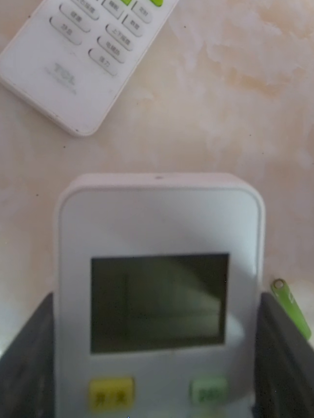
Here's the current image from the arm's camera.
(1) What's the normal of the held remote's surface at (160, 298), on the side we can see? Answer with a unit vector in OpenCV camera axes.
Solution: [0.12, 0.31, -0.94]
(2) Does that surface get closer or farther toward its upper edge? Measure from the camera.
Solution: closer
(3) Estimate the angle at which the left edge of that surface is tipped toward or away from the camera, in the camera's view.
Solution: 9 degrees toward the camera
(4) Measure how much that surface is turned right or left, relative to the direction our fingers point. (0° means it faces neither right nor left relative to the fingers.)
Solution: 6 degrees right
